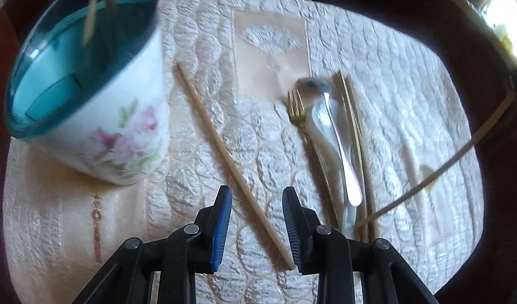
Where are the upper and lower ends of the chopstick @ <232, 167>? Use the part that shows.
<177, 63> and <294, 268>

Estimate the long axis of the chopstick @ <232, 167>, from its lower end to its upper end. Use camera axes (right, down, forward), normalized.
x=-0.51, y=-0.82, z=0.26

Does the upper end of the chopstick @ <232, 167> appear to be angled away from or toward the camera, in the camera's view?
Away

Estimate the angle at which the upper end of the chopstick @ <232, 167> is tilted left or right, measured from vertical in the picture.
Left by 30°

